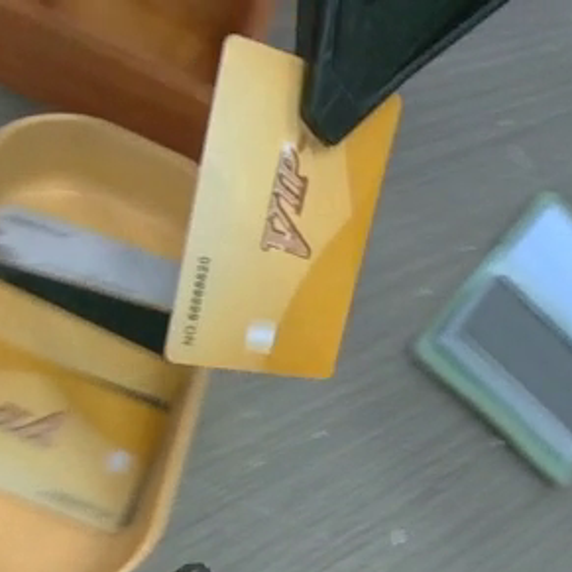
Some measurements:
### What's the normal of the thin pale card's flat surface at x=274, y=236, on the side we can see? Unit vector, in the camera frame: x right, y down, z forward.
[0.41, 0.24, -0.88]

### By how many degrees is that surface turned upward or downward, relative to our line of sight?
12 deg down

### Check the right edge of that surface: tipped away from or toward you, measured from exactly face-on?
away

